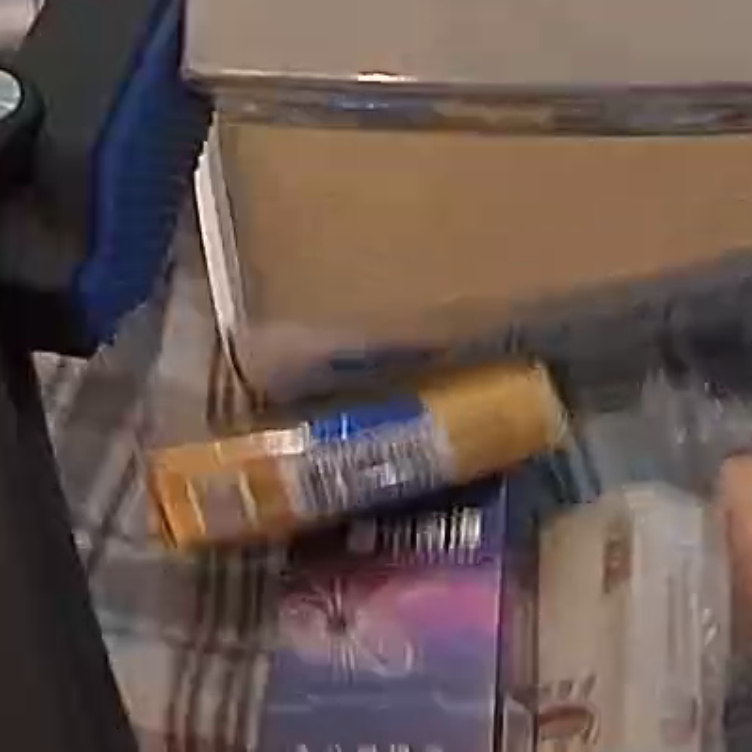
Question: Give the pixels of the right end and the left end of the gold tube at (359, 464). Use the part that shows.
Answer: (560, 394) and (153, 517)

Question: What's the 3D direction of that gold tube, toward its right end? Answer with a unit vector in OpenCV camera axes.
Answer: (0.92, -0.32, 0.21)

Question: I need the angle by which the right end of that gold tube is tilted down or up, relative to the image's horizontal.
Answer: 17 degrees up.

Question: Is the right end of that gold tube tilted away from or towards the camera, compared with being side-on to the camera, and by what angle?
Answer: 10 degrees away.

